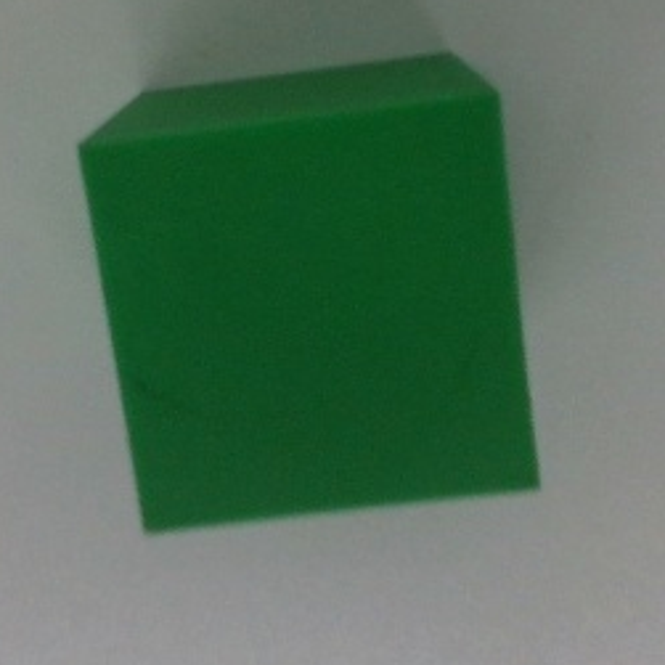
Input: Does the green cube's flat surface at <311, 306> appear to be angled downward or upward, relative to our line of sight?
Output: Downward
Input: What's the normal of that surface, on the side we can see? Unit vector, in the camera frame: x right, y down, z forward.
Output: [0.02, 0.30, -0.95]
